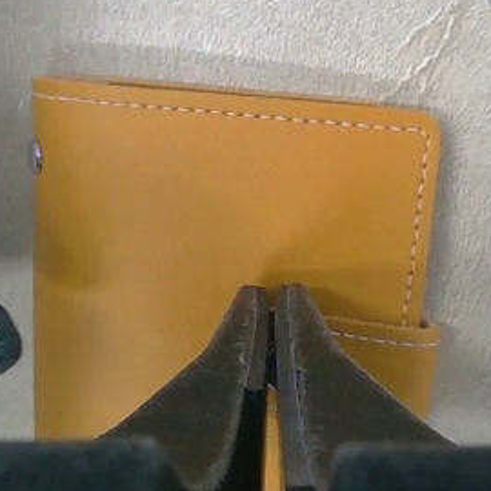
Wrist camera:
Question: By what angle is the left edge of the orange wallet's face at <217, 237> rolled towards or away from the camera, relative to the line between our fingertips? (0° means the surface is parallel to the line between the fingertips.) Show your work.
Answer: Normal (right, down, forward): (-0.18, 0.24, -0.95)
Line between the fingertips: (1.00, 0.00, -0.05)
Result: Away from the camera by 8°.

